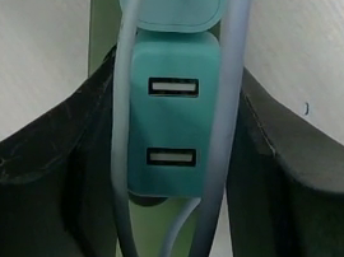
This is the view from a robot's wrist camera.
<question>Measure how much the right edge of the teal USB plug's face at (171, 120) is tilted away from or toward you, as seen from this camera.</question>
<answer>2 deg toward</answer>
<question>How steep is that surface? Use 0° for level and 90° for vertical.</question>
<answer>8 deg</answer>
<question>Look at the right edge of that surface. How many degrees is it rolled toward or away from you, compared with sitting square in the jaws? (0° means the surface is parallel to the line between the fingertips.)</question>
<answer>1 deg toward</answer>
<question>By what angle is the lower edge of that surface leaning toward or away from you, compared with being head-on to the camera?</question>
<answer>16 deg away</answer>
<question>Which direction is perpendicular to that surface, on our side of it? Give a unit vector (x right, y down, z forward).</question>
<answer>[-0.03, 0.28, -0.96]</answer>
